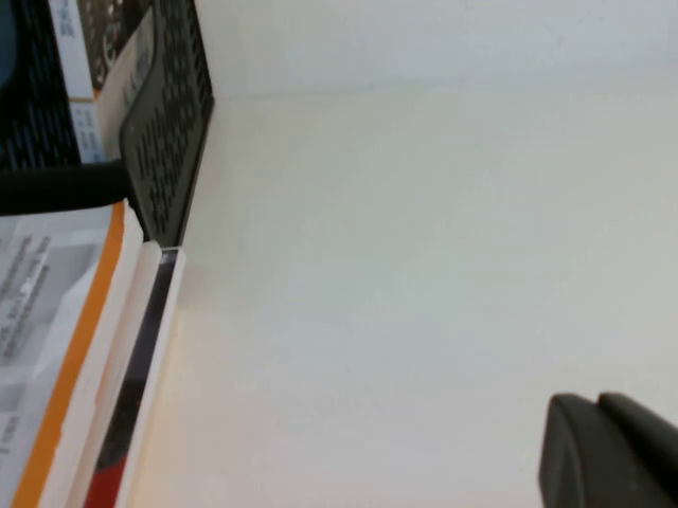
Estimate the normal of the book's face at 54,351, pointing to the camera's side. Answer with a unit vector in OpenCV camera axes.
(-0.04, -0.77, -0.63)
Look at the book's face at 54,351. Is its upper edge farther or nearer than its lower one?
farther
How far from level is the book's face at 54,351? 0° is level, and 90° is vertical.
1°
